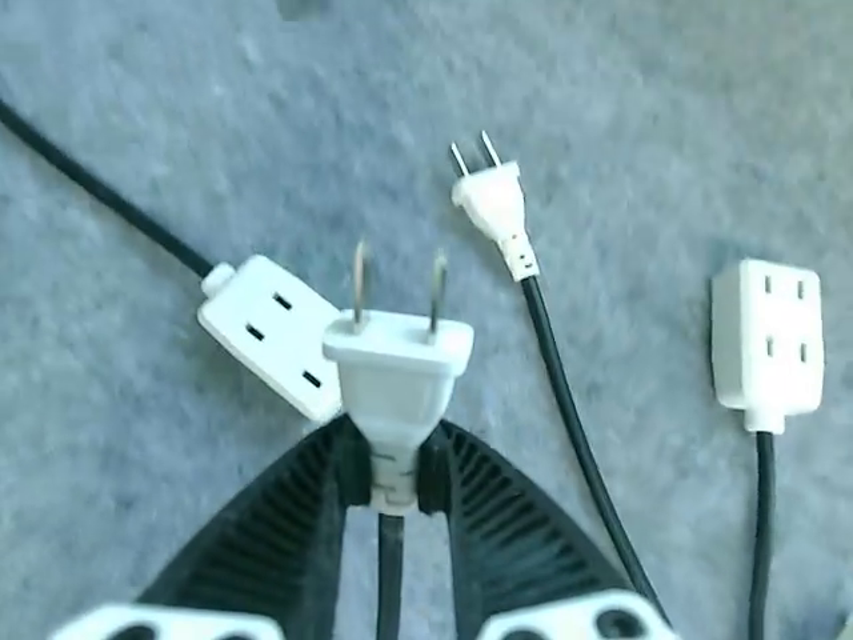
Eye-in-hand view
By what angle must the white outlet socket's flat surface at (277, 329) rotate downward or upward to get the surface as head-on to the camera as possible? Turn it down by 19°.
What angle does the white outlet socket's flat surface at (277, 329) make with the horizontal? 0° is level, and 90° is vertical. 6°.
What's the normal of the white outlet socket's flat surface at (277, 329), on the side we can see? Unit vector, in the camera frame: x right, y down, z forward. (0.15, -0.34, -0.93)
